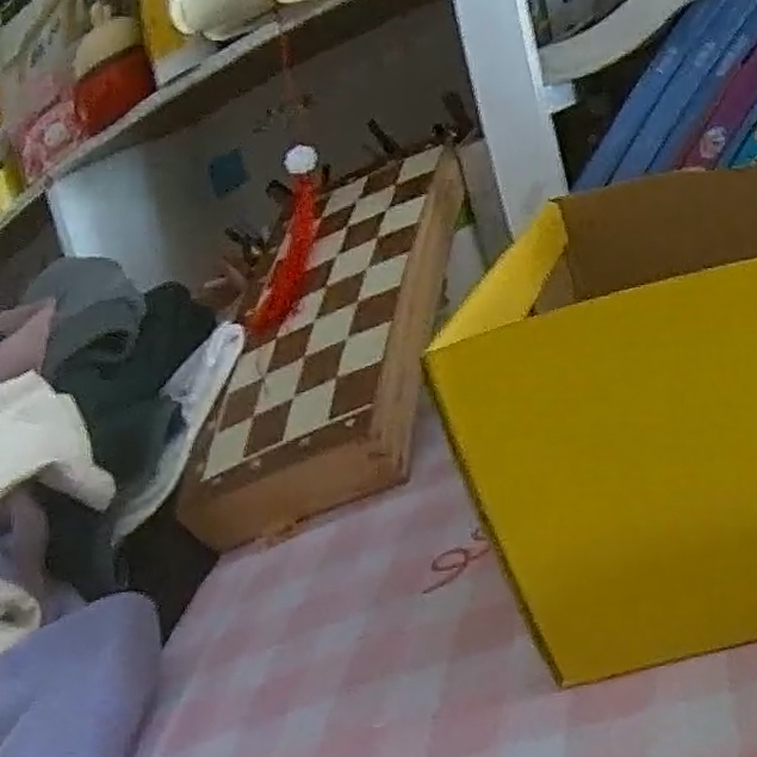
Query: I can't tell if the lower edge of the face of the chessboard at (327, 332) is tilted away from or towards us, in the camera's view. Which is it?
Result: towards
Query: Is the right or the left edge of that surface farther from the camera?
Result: left
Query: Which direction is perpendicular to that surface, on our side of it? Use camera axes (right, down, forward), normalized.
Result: [-0.50, -0.64, -0.59]
